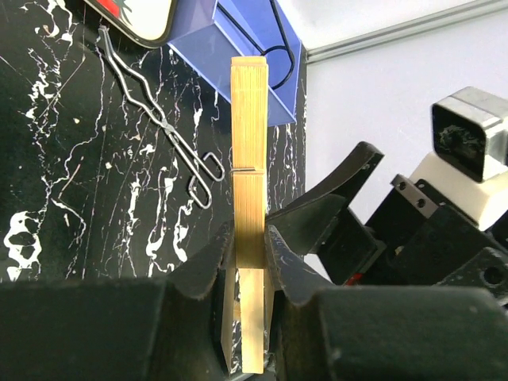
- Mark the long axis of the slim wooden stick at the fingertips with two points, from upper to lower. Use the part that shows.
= 248,56 and 252,373
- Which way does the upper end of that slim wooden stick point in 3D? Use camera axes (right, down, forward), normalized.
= x=0.00, y=-0.86, z=-0.51
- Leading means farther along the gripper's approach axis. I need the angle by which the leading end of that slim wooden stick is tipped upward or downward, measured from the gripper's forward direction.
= 72° upward.
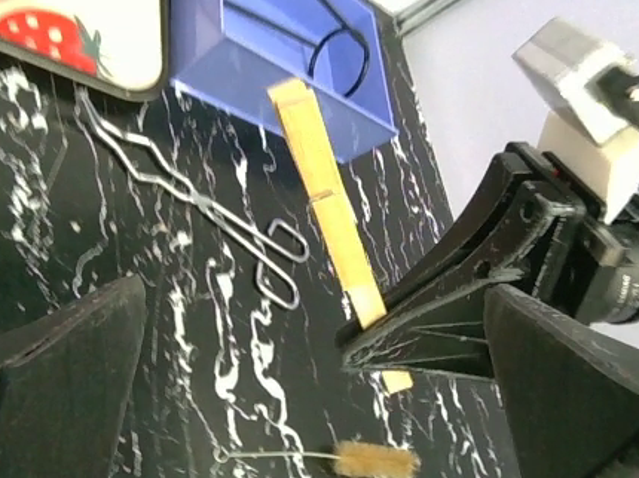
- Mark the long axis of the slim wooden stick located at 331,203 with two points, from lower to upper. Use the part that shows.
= 372,325 and 290,80
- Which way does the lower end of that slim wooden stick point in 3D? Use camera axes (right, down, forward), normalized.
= x=0.28, y=0.76, z=0.59
